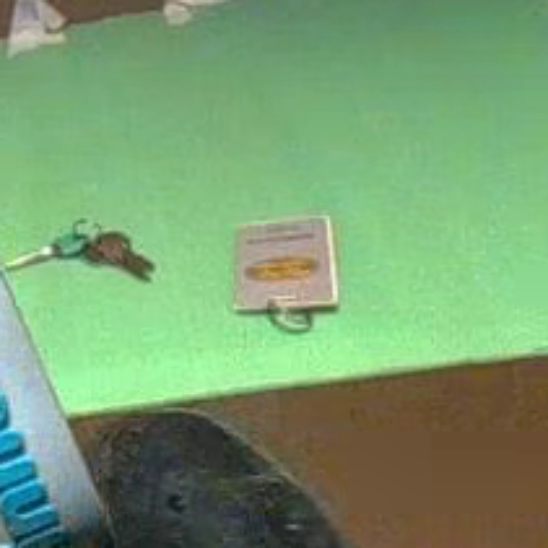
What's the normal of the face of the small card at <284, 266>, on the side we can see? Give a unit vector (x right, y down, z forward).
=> (-0.04, -0.78, -0.63)
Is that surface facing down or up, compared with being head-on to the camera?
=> Up
